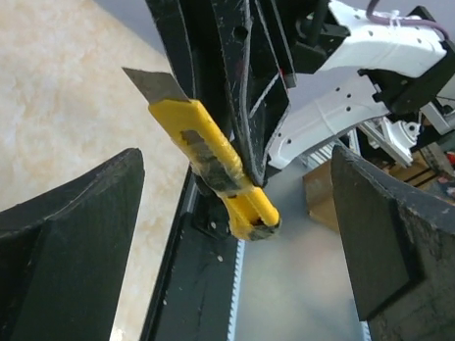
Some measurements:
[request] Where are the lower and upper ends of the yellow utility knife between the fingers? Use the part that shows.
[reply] (x=270, y=236) and (x=138, y=58)
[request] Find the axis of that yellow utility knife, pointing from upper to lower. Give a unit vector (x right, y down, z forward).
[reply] (0.39, 0.54, 0.75)
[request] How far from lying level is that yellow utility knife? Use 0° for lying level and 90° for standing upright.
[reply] 26 degrees
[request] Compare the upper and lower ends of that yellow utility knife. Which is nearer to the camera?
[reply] Upper
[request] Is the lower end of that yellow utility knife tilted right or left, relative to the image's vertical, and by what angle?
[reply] 37 degrees right
